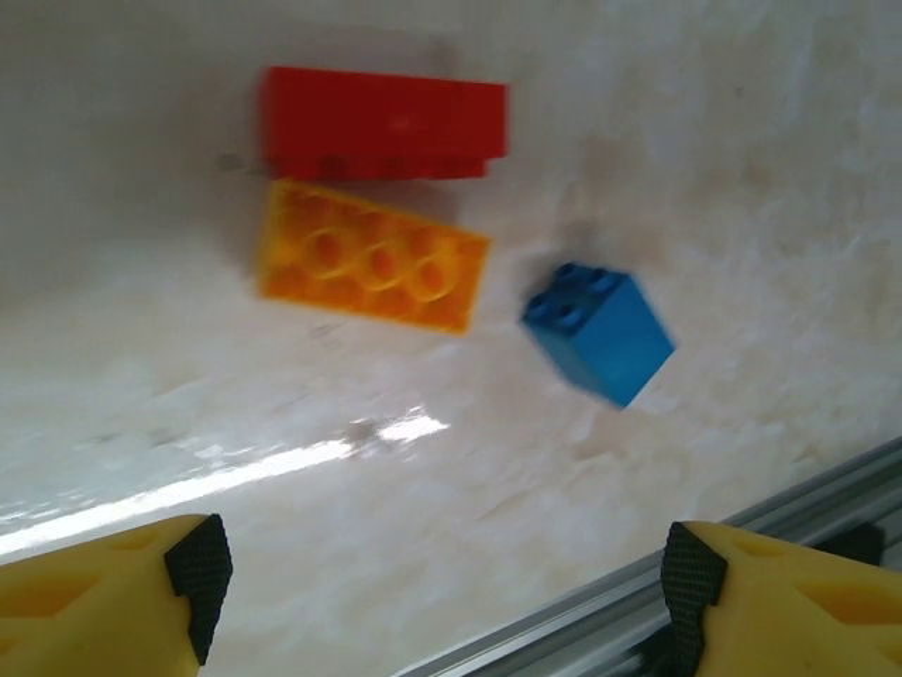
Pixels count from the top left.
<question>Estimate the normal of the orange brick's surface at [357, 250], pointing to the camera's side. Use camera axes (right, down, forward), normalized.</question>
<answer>[0.45, 0.24, -0.86]</answer>
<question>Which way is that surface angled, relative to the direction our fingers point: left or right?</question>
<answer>Right.</answer>
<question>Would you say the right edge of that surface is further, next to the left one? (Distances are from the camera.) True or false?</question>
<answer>True.</answer>
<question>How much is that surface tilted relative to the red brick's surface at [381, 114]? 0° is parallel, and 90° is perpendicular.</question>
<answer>2°.</answer>
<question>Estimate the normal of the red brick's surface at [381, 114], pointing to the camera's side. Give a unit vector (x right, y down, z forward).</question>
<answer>[0.43, 0.23, -0.88]</answer>
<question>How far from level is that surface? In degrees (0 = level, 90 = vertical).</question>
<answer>1°.</answer>
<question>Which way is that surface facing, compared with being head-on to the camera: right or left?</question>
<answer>Right.</answer>
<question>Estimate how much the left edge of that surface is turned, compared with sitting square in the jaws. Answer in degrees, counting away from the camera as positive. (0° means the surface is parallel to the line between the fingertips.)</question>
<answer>-25</answer>
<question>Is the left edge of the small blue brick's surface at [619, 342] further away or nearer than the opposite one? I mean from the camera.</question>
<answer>Nearer.</answer>
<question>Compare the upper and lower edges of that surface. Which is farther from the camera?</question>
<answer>The lower edge.</answer>
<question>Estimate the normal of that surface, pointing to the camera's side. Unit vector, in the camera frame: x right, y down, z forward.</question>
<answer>[0.43, 0.21, -0.88]</answer>
